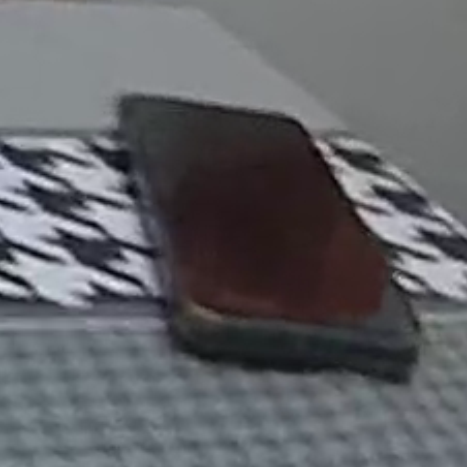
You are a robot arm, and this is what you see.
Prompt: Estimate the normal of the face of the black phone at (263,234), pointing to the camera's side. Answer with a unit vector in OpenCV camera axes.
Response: [0.21, -0.89, -0.42]

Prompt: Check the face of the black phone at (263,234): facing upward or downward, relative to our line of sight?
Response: upward

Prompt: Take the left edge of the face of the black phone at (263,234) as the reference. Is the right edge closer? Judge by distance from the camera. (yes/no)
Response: no

